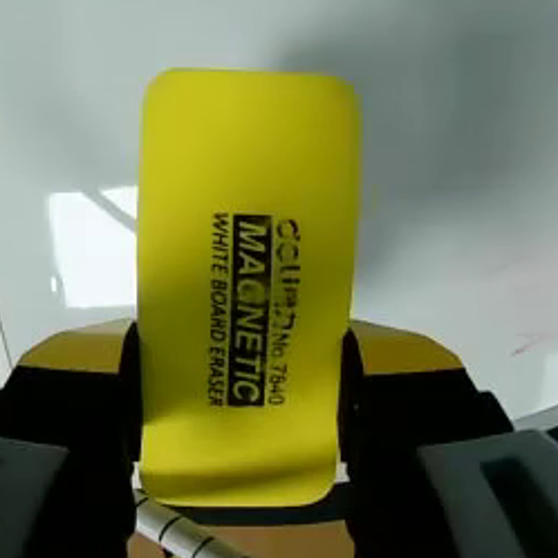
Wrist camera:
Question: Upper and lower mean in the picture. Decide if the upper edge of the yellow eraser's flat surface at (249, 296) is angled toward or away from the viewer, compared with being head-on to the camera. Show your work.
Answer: Normal (right, down, forward): (0.10, 0.19, -0.98)
Result: Toward

